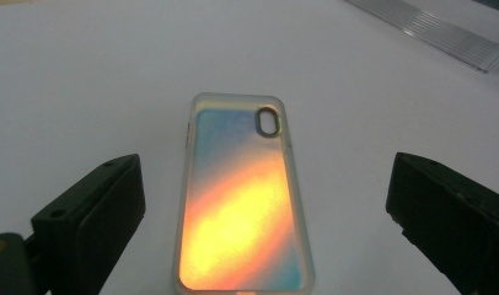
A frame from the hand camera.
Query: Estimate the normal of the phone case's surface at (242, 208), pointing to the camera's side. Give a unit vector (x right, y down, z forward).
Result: (0.15, -0.60, -0.78)
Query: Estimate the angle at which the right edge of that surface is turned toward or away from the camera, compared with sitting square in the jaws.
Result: Away from the camera by 7 degrees.
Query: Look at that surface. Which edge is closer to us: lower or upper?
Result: The lower edge.
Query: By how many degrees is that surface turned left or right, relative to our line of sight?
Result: Right by 8 degrees.
